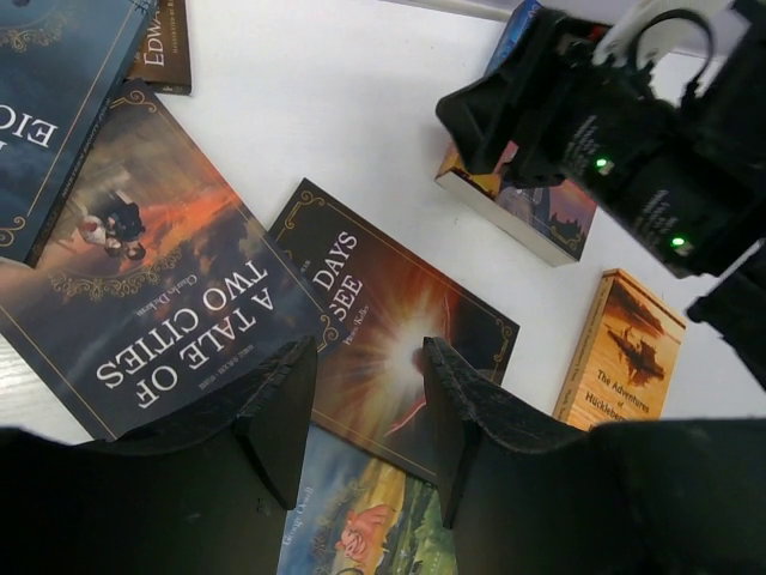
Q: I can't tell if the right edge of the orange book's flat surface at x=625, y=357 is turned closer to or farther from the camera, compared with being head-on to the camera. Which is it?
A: Farther
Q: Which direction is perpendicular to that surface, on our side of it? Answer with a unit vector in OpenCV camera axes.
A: x=0.41, y=-0.14, z=-0.90
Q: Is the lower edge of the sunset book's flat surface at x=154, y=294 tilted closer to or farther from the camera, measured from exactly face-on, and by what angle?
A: 12 deg closer
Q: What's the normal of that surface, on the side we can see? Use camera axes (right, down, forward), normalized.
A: x=0.34, y=-0.23, z=-0.91
